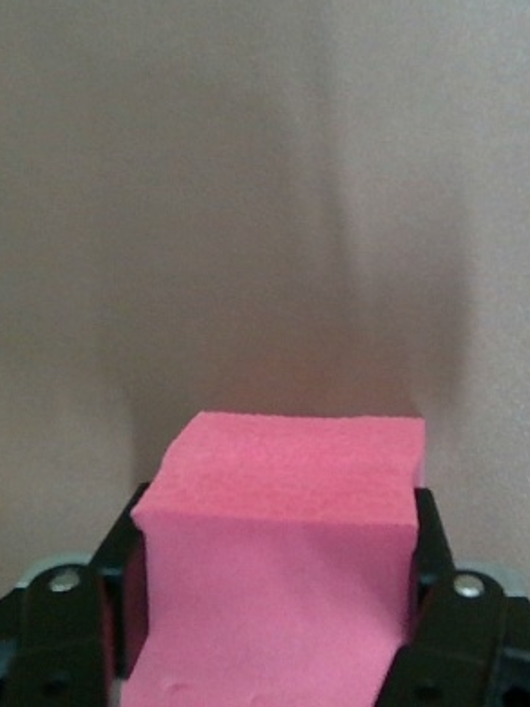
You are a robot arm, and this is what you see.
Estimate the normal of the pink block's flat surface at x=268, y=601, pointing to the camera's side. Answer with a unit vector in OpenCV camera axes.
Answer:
(-0.18, 0.22, -0.96)
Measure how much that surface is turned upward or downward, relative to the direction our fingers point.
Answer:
2° down.
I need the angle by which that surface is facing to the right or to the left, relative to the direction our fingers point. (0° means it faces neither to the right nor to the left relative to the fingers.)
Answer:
5° left.
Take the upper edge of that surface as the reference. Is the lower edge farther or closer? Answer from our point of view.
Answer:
Farther.
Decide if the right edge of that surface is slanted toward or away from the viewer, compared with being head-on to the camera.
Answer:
Toward.
